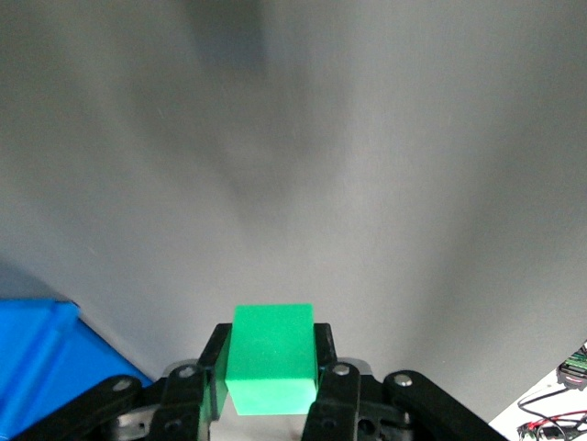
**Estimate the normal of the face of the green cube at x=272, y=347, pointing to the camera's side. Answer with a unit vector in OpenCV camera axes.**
x=-0.05, y=-0.79, z=-0.61

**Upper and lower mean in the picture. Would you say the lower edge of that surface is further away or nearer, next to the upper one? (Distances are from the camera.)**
nearer

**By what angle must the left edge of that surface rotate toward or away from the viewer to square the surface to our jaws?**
turn it toward the viewer by 1°

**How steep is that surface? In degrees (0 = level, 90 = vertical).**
82°

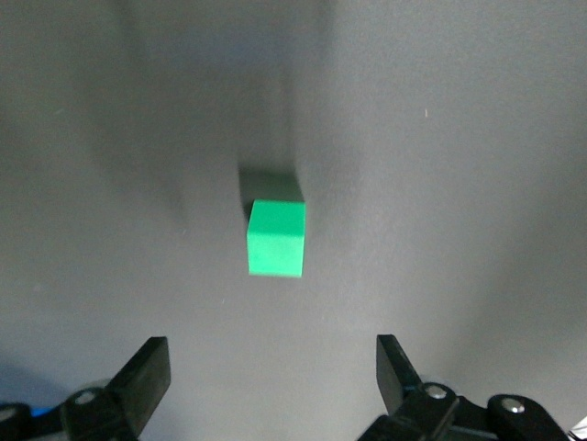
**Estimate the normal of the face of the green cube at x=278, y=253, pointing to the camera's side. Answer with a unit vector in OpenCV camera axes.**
x=-0.08, y=0.59, z=-0.80

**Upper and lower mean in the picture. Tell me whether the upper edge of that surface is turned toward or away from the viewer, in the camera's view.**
toward the viewer

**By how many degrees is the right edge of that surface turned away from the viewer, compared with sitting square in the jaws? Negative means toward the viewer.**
-4

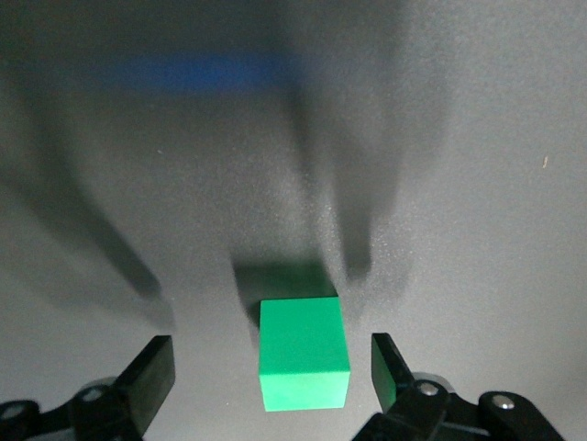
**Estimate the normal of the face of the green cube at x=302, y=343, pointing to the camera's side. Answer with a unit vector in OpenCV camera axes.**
x=-0.02, y=-0.70, z=-0.71

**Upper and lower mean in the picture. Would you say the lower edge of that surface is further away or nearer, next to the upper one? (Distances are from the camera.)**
nearer

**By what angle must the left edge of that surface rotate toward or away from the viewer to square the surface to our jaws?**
0°

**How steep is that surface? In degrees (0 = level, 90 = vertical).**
86°

